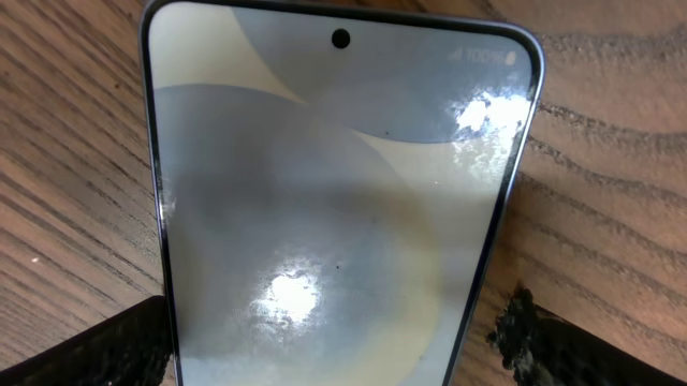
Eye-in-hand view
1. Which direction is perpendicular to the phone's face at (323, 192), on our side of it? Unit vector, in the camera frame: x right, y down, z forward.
[-0.03, 0.34, -0.94]
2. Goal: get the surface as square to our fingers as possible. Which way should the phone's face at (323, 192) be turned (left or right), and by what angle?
turn it right by 2°
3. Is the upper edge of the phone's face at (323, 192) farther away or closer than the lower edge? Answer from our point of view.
closer
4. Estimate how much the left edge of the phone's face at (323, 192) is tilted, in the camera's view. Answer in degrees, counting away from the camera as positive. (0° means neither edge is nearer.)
5
